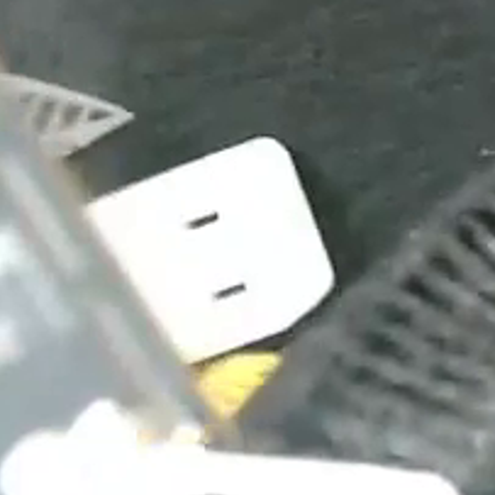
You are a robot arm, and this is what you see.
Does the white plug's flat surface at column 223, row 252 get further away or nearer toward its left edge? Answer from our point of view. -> further away
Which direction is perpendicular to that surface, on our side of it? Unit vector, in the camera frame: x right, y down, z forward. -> [-0.34, 0.21, -0.92]
